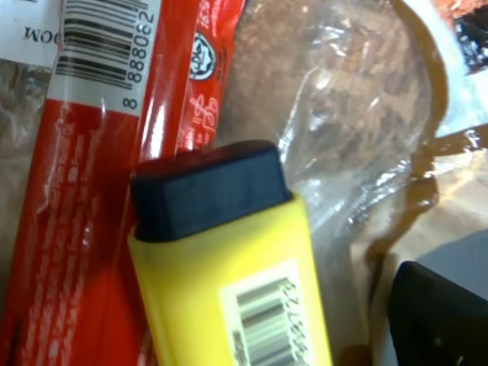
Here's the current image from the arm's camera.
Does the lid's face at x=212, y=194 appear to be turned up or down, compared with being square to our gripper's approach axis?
Up
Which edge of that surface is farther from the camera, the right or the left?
The right edge
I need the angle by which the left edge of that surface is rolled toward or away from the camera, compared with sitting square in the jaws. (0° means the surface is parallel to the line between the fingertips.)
Toward the camera by 10°
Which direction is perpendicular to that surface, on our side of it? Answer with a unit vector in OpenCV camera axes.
[0.38, 0.02, -0.93]
